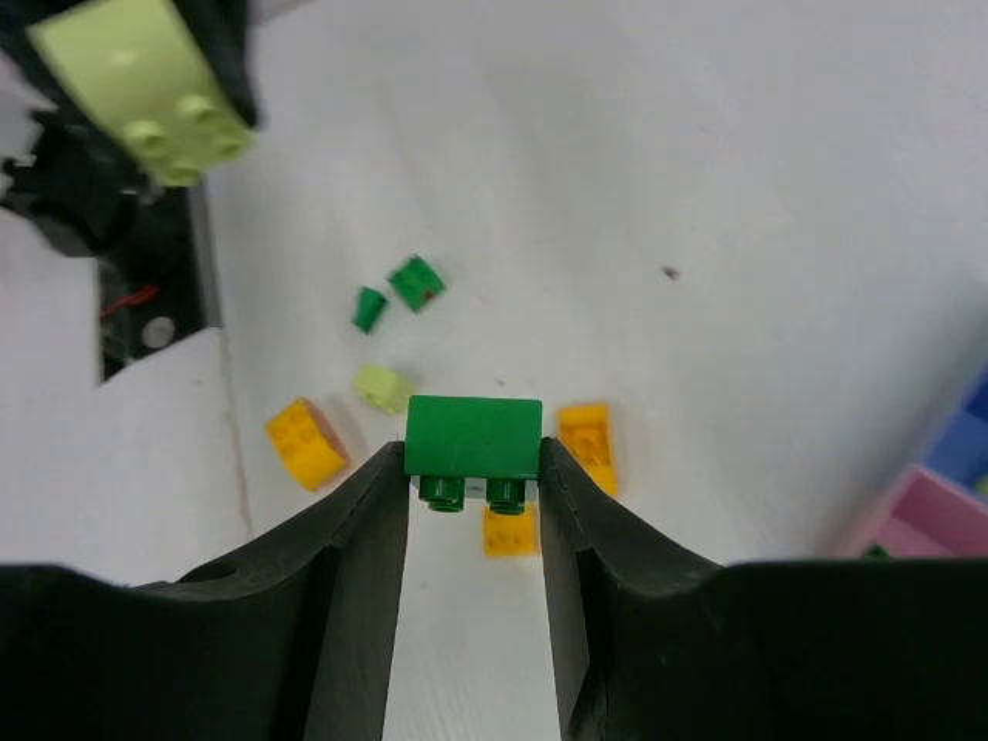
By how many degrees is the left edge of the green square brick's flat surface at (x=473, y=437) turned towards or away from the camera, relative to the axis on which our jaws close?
1 degree away
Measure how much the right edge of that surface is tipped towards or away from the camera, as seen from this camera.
4 degrees towards
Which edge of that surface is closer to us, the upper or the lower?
lower
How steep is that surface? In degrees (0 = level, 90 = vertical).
15 degrees
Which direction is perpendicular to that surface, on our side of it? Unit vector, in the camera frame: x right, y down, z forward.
(-0.03, -0.31, -0.95)
